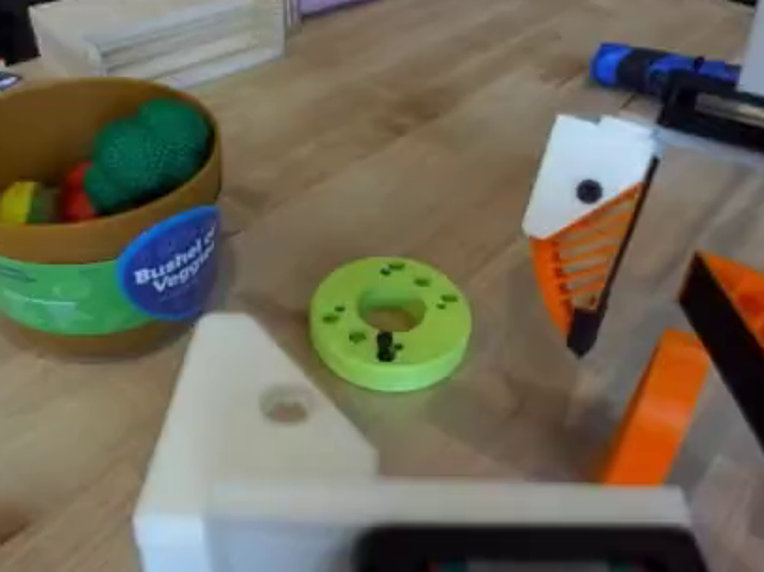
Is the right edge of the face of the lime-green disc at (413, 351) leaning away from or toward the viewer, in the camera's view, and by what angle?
8 deg away.
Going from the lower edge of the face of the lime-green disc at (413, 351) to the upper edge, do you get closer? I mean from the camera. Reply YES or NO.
NO
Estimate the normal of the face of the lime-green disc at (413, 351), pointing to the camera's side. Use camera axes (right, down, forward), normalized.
[0.07, -0.72, -0.69]
